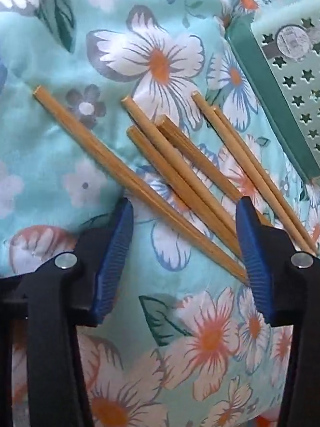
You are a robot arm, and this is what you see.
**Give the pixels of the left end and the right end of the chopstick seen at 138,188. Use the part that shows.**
36,88 and 249,279

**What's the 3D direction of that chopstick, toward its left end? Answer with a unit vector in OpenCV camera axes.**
[-0.60, -0.51, -0.61]

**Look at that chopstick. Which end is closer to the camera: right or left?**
left

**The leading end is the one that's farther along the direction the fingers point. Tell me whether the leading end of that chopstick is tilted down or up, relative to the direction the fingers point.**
down

